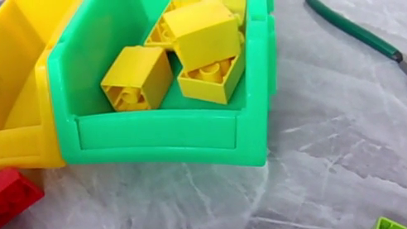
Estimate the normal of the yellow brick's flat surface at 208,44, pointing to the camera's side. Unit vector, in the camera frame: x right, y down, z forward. (0.29, 0.71, -0.64)
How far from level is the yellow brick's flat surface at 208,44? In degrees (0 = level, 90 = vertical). 90 degrees
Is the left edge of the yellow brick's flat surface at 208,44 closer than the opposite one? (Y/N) Y
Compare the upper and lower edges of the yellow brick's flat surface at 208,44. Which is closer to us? the upper edge
